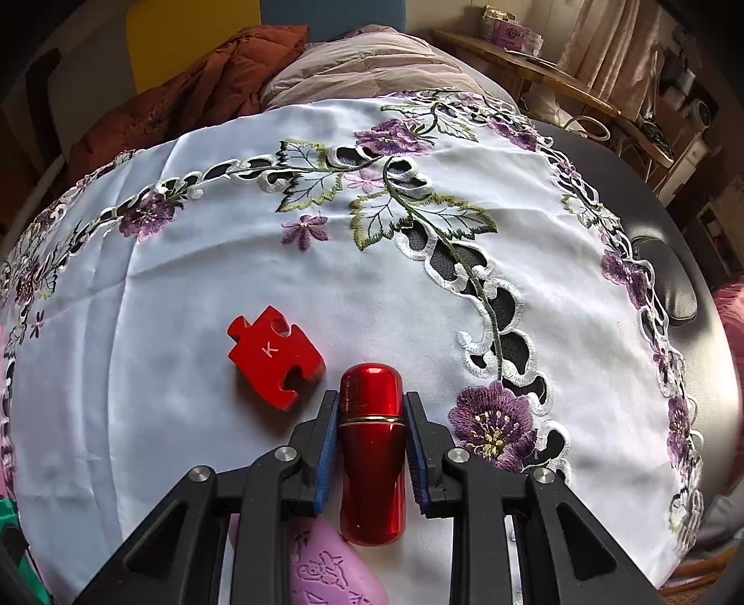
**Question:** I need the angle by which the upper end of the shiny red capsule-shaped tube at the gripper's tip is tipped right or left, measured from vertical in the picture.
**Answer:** Left by 1°.

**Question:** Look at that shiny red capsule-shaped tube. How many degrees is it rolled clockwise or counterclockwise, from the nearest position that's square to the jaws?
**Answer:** Counterclockwise by 1°.

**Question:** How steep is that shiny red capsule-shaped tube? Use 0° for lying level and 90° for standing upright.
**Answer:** 2°.

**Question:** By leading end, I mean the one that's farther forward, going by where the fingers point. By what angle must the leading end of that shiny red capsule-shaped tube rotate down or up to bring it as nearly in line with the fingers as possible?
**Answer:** Turn it down by 50°.

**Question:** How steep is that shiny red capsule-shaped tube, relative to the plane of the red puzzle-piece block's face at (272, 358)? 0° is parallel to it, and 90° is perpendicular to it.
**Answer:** 0°.

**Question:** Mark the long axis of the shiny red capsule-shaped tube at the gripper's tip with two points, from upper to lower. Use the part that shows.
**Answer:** (371, 363) and (375, 546)

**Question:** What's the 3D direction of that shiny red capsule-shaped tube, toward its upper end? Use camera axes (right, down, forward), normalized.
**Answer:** [-0.02, -0.87, 0.49]

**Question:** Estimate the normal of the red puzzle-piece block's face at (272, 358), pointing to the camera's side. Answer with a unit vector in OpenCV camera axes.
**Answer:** [0.06, -0.49, -0.87]

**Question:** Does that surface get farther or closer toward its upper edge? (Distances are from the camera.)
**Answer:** Farther.

